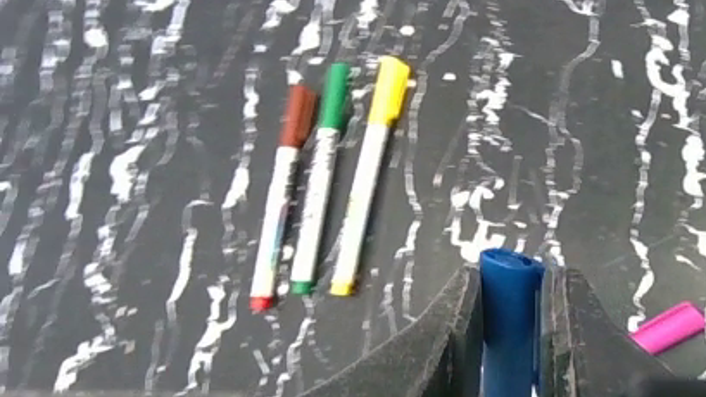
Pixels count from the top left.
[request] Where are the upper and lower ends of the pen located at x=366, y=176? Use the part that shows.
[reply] x=396, y=58 and x=337, y=295
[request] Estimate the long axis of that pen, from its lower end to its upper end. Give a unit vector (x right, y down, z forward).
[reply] (0.23, -0.97, 0.07)
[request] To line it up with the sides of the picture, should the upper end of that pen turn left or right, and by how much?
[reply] turn it 14° left
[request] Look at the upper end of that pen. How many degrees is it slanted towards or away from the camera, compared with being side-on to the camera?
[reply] 6° away
